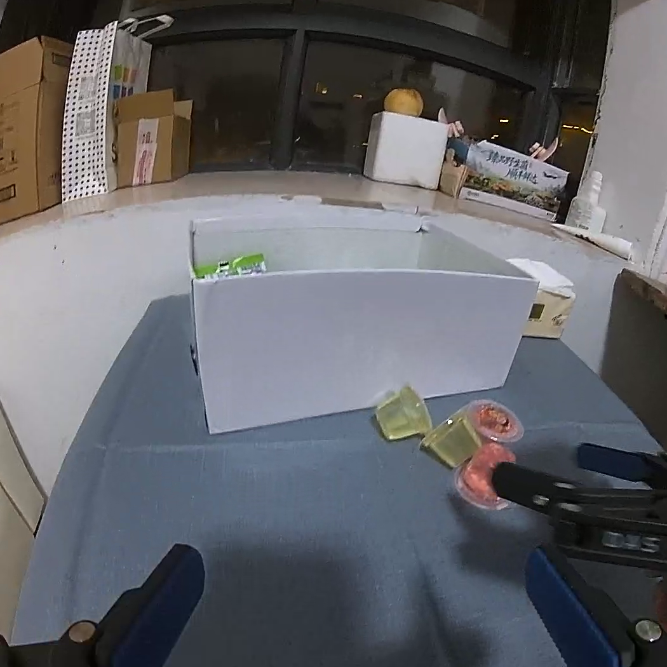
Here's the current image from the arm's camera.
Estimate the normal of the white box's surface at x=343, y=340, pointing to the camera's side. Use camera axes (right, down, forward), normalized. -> x=0.34, y=0.47, z=-0.82
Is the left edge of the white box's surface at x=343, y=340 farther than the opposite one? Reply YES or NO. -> NO
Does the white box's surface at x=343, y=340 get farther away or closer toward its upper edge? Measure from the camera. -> Closer
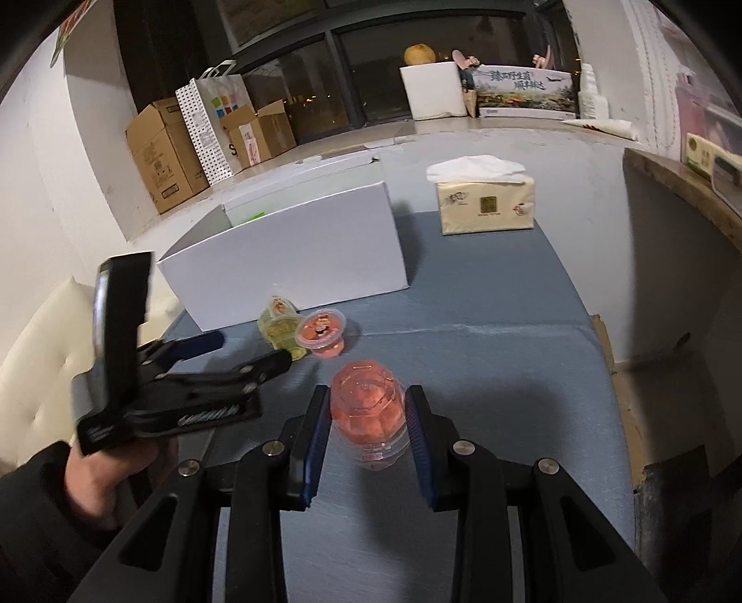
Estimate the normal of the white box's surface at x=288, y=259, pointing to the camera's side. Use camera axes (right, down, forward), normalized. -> x=0.02, y=0.63, z=-0.78
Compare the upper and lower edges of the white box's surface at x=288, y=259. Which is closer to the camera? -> Upper
